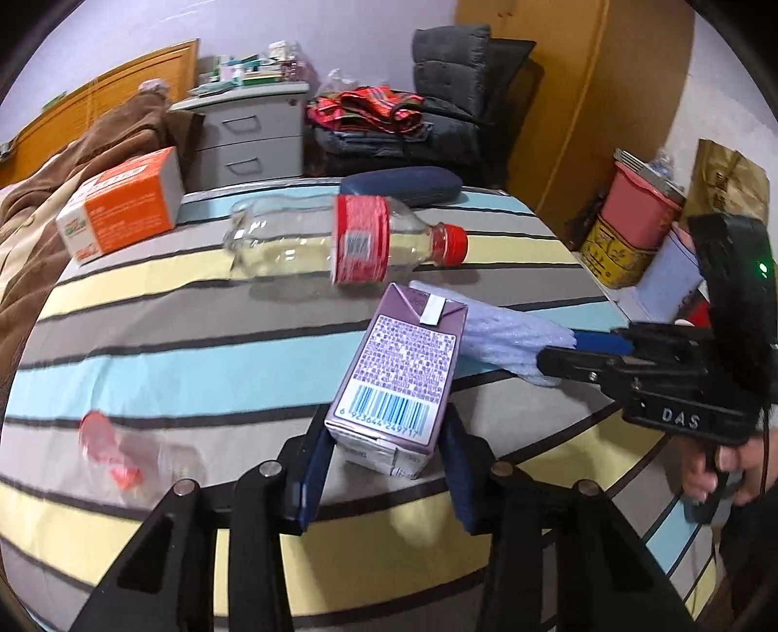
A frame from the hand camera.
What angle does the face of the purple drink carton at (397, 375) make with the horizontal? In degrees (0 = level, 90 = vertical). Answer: 3°
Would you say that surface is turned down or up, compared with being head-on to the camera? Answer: up
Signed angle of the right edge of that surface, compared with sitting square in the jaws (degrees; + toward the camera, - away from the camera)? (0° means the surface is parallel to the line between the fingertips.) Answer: -5
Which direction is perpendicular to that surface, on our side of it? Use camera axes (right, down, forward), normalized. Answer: x=0.11, y=-0.64, z=-0.76
